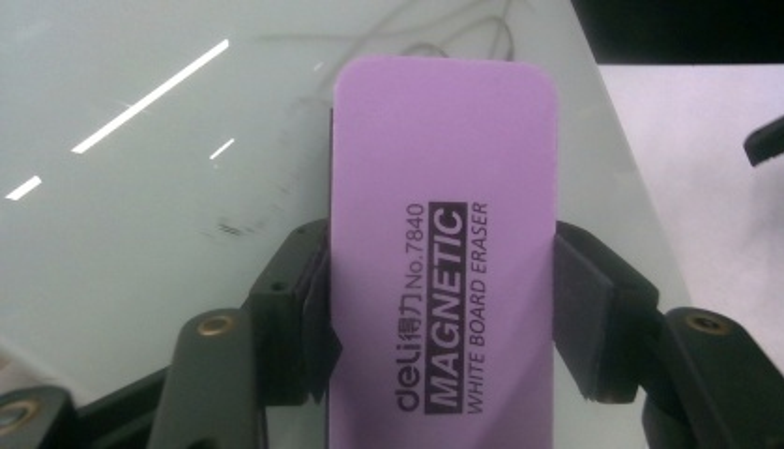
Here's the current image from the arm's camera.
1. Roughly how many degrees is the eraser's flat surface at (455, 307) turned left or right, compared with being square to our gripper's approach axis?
right by 4 degrees
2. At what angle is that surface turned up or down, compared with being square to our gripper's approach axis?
up by 22 degrees
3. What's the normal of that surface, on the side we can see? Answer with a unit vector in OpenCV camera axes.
[0.05, -0.08, -1.00]
